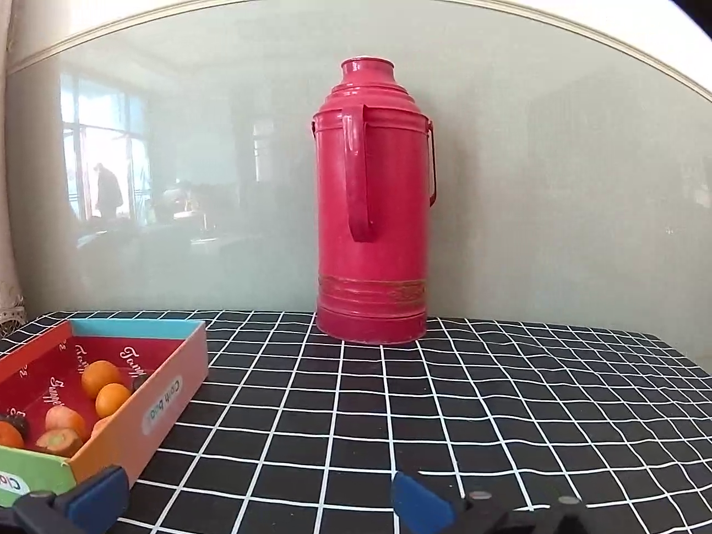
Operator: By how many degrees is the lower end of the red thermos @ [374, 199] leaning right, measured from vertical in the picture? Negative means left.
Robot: -2
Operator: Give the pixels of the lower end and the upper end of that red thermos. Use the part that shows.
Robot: [363, 343] and [374, 56]
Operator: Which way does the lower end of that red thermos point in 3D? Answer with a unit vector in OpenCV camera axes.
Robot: x=-0.07, y=0.98, z=0.19
